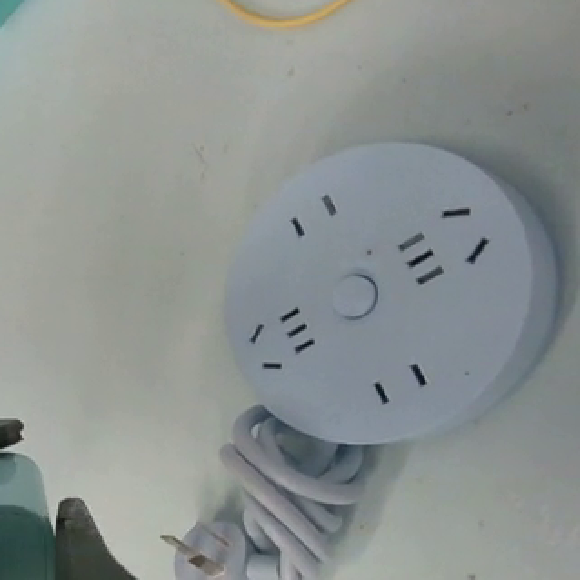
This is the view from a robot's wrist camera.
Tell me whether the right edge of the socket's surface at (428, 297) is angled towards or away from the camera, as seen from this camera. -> Towards
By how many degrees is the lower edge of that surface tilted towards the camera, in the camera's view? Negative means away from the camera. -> 5
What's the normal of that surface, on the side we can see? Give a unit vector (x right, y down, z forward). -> (-0.45, -0.09, -0.89)
